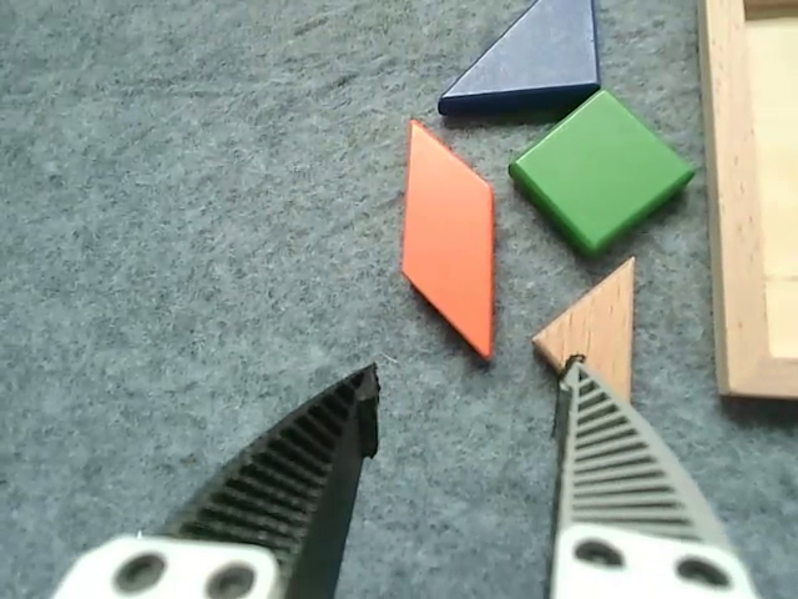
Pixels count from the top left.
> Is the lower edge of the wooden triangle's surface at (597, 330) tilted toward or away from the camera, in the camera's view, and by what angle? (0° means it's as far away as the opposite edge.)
10° toward.
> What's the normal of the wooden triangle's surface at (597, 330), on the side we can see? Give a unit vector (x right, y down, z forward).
(-0.18, -0.23, -0.96)
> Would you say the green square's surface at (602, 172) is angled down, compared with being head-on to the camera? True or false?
False.
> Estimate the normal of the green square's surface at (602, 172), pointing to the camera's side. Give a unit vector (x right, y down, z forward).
(-0.20, -0.22, -0.95)
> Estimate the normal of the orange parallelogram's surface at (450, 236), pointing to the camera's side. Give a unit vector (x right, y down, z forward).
(-0.21, -0.22, -0.95)
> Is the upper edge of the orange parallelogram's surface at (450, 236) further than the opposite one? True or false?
True.
